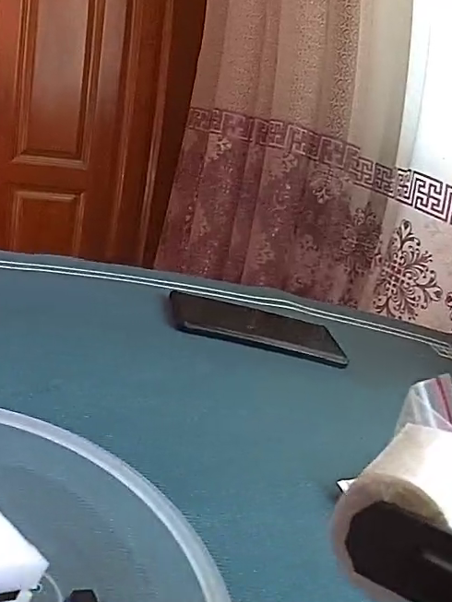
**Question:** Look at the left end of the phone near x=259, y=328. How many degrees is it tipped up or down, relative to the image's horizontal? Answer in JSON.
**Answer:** {"direction": "up", "degrees": 14}

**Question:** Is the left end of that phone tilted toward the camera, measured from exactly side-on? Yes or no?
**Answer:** yes

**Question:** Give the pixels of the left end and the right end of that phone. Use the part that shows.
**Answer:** x=167, y=307 and x=350, y=352

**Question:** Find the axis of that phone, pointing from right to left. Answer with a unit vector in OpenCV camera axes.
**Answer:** x=-0.95, y=-0.19, z=-0.25

